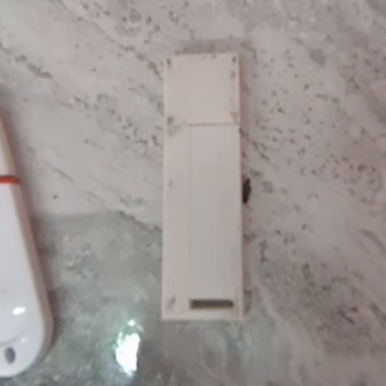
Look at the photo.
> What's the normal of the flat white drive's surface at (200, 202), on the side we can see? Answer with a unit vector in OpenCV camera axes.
[-0.21, -0.10, -0.97]
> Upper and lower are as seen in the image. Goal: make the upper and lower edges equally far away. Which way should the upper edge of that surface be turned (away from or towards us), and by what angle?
Turn it 5° towards us.
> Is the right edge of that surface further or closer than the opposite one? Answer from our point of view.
Closer.
